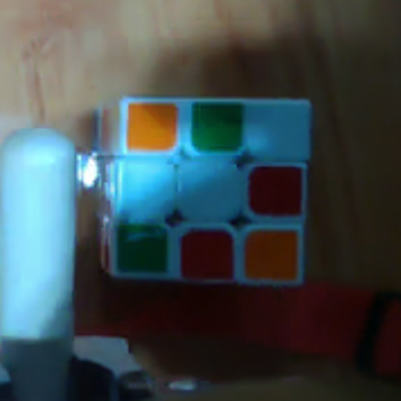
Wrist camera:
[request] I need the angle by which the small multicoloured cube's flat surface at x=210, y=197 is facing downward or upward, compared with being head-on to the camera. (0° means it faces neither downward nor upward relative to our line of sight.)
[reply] 3° down
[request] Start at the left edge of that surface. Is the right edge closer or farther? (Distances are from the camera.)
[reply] farther
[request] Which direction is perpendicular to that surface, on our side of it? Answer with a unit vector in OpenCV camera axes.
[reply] x=0.19, y=0.06, z=-0.98
